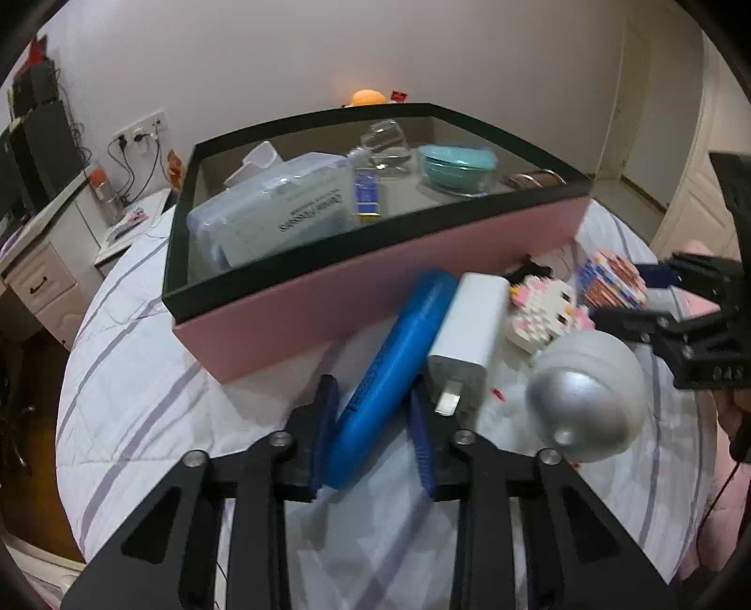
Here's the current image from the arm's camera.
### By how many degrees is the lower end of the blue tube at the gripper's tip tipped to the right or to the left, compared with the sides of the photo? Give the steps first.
Ends: lower (328, 485); upper (443, 271)
Result: left by 28 degrees

